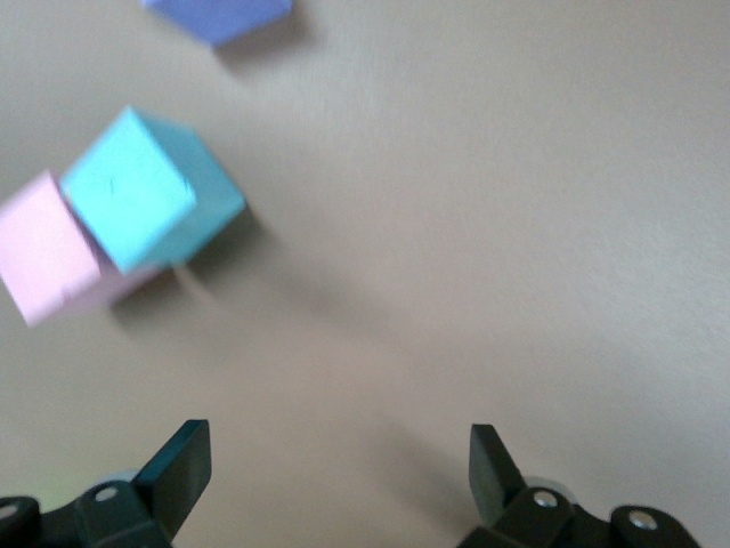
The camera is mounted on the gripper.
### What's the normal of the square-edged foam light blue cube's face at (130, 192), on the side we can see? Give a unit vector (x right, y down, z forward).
x=-0.17, y=0.13, z=-0.98

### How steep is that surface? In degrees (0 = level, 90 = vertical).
1 degree.

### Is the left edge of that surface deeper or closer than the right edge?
Deeper.

